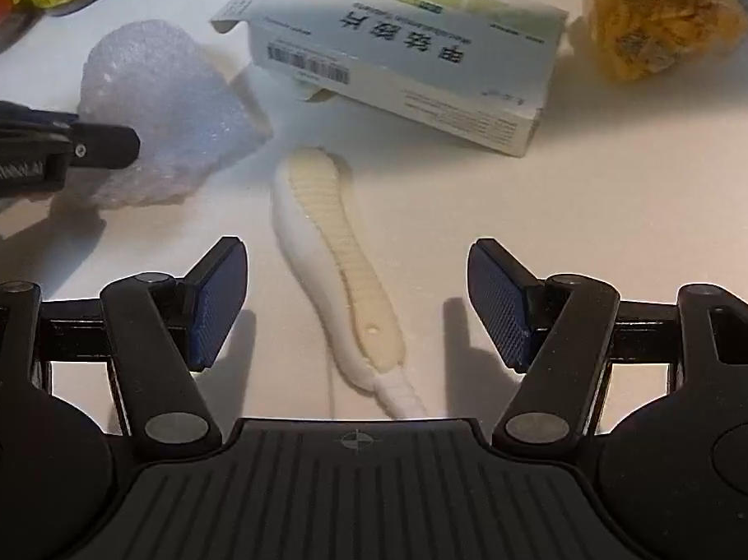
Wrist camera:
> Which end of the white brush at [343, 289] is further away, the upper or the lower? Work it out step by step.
Ends: upper [286, 153]; lower [402, 424]
Axis, lower to upper (right, down, forward): [-0.36, -0.77, 0.52]
Result: The upper end.
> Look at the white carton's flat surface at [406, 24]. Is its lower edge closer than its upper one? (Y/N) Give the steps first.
Normal (right, down, forward): [0.05, -0.39, -0.92]
Result: Y
